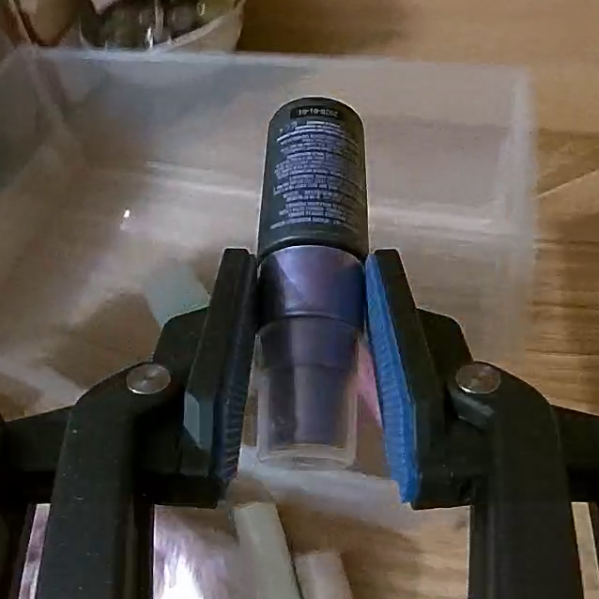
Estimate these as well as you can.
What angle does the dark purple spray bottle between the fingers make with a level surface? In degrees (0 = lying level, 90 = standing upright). 8 degrees.
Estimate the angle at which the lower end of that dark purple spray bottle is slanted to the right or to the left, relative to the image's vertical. 2 degrees left.
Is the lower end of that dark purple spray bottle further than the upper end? No.
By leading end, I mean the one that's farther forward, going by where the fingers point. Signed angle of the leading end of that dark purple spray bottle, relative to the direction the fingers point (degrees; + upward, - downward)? 35
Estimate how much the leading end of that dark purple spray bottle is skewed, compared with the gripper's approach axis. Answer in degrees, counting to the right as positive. 2
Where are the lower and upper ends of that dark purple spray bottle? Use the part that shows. (x=306, y=467) and (x=316, y=97)
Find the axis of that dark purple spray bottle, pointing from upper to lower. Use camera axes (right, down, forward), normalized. [-0.03, 0.92, -0.39]
